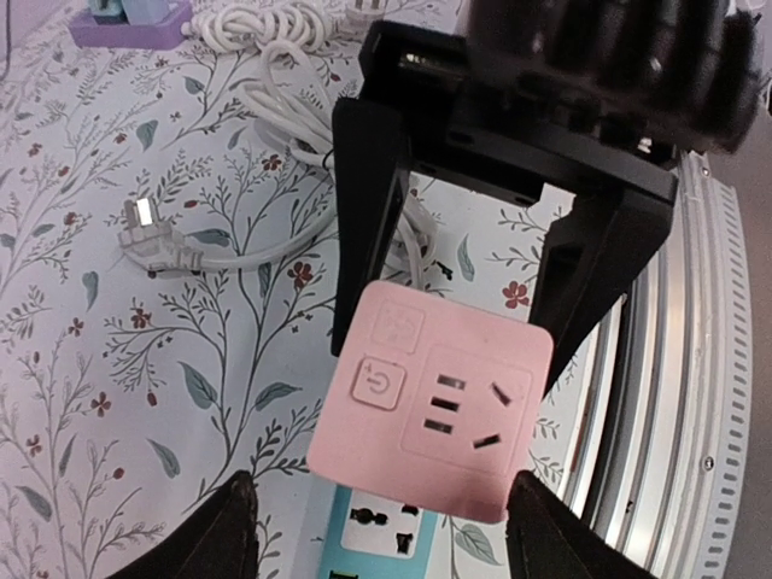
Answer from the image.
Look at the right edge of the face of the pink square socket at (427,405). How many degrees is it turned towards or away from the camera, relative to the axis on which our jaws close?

1° away from the camera

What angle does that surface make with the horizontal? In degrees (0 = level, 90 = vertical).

5°

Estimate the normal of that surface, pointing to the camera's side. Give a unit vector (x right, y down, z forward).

x=0.03, y=-0.31, z=-0.95

